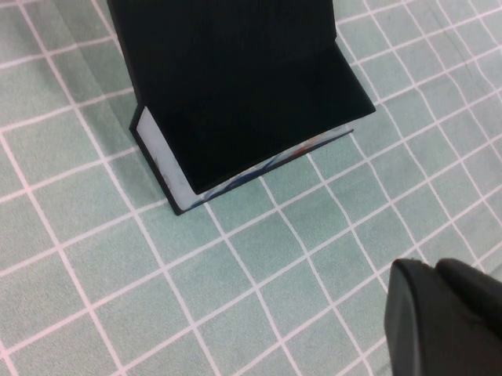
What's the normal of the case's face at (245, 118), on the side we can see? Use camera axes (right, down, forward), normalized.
[0.42, -0.24, -0.88]
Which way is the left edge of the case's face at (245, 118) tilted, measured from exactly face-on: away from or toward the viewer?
toward the viewer
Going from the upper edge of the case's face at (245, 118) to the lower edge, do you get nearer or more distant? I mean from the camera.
nearer
